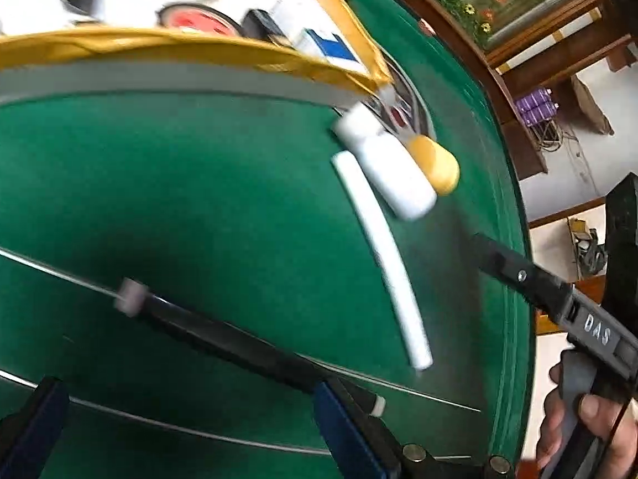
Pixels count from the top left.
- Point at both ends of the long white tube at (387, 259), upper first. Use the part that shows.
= (339, 152) and (421, 371)
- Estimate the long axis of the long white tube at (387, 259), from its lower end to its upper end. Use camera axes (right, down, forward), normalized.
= x=-0.40, y=-0.92, z=0.00
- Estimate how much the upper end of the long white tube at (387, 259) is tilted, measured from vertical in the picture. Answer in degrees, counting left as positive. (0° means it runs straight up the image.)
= 20
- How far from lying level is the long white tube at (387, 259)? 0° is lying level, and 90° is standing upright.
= 0°
